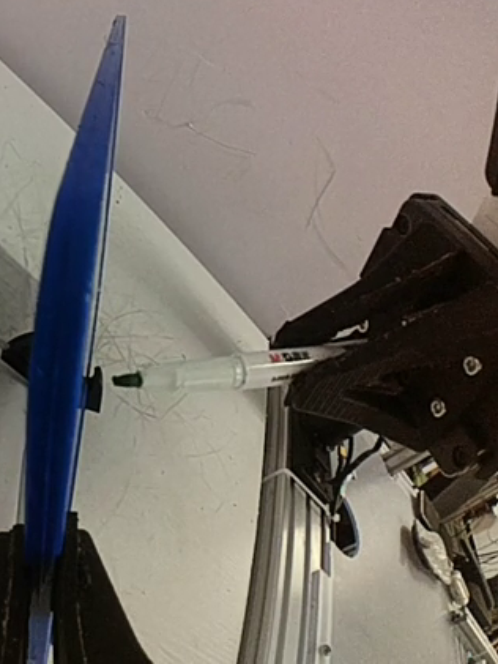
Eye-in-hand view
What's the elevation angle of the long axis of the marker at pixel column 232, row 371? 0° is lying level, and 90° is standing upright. 30 deg
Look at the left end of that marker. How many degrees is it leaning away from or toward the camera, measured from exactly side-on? Toward by 34 deg
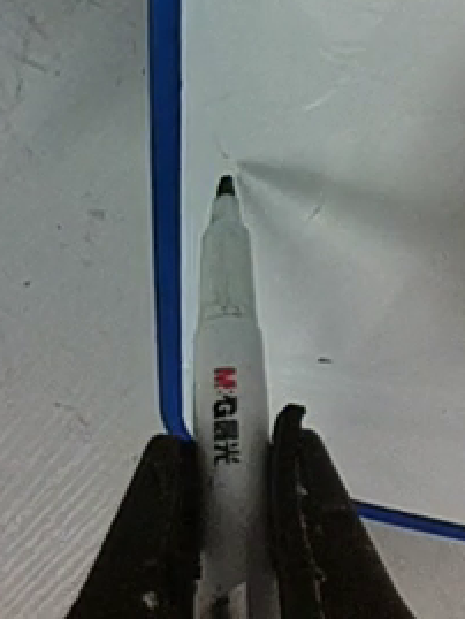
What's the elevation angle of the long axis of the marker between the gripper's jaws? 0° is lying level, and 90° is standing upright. 32 deg
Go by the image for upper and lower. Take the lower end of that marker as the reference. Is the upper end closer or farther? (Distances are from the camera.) Farther
